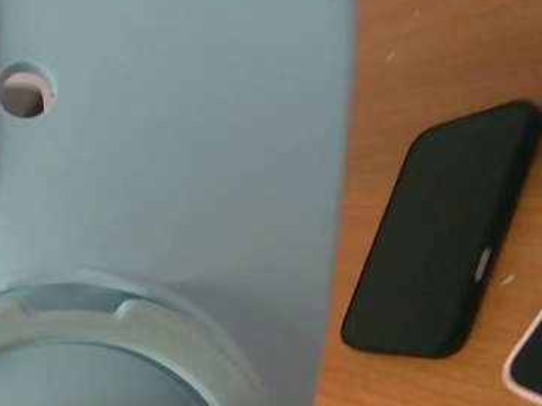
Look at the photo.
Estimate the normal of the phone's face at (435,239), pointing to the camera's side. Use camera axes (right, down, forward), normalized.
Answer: x=-0.73, y=-0.47, z=-0.50
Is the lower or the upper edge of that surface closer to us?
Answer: Lower
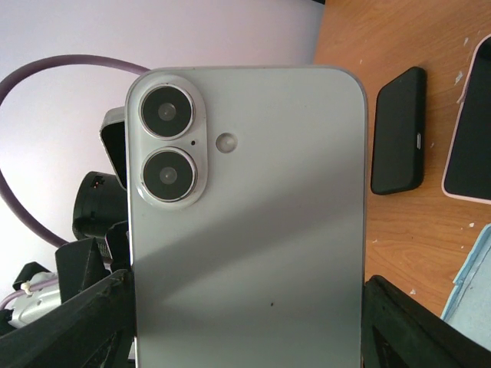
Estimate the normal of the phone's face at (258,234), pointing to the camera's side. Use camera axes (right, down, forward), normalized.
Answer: x=0.06, y=0.06, z=-1.00
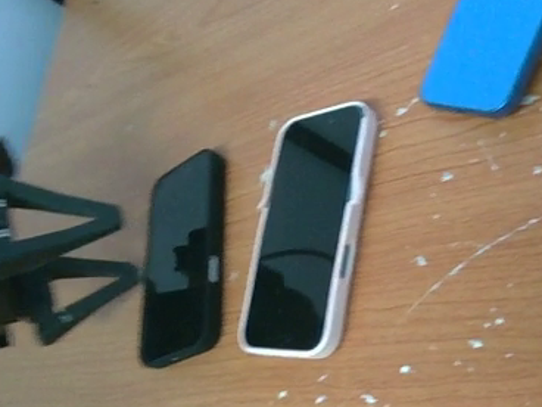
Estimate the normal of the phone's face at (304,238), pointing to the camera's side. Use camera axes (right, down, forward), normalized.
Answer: x=-0.75, y=-0.35, z=-0.57
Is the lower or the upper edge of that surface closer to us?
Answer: Lower
